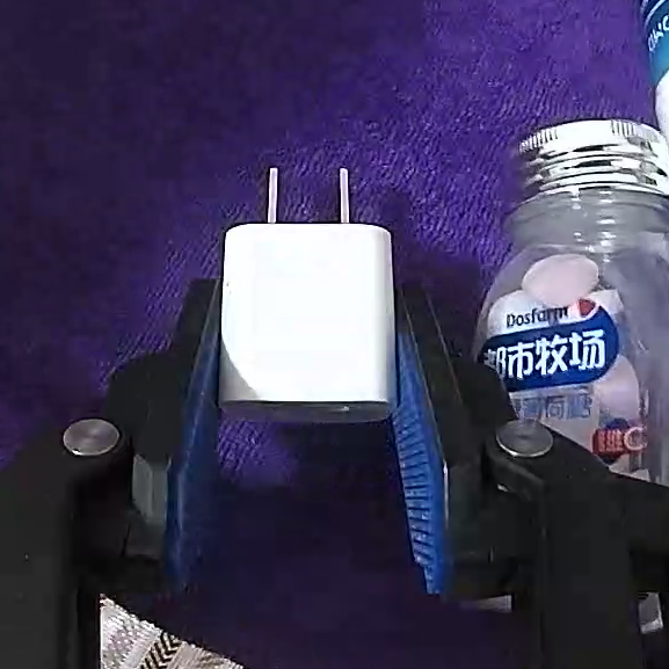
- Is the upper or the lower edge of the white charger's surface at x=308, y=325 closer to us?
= lower
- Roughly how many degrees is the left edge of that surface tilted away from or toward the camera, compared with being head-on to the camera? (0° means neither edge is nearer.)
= 2 degrees away
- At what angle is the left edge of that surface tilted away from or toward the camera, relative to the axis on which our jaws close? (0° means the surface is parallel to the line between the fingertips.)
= 2 degrees away
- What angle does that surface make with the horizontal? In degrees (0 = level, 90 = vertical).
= 2 degrees
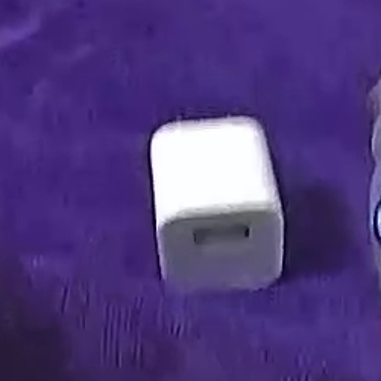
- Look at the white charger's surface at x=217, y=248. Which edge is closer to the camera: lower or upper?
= upper
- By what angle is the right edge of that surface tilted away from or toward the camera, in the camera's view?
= 7 degrees away
